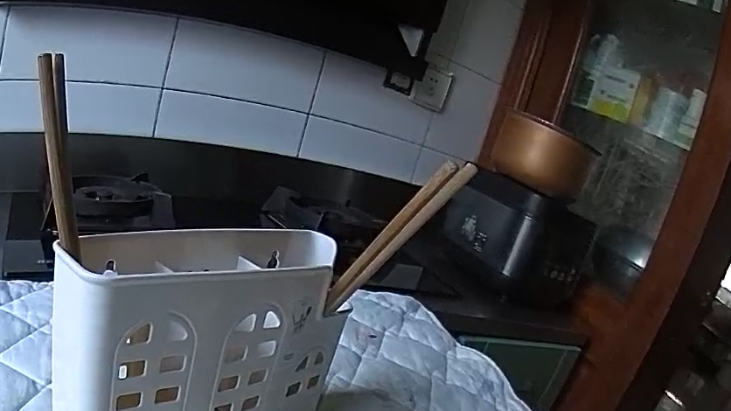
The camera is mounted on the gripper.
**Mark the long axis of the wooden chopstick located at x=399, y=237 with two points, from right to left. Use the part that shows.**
x=475, y=165 and x=323, y=310

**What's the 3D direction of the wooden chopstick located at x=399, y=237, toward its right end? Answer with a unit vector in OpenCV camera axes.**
x=0.61, y=-0.67, z=-0.42

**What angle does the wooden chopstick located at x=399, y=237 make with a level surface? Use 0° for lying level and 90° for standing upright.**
61 degrees.

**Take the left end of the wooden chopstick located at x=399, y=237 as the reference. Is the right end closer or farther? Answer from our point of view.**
Closer.

